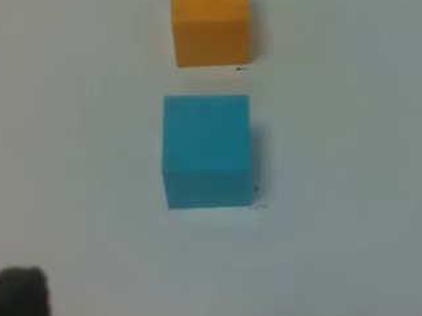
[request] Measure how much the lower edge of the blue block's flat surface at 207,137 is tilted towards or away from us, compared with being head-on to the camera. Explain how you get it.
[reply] Normal (right, down, forward): [-0.03, -0.43, -0.90]
Result: 27 degrees towards
